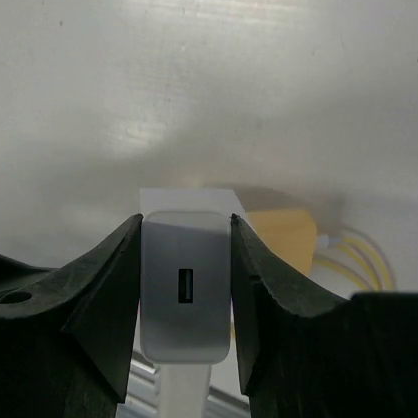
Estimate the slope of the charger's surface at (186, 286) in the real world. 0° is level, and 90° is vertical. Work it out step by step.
Normal (right, down, forward): (0.07, 0.11, -0.99)
Up: (-0.37, 0.33, -0.87)
Result: 29°
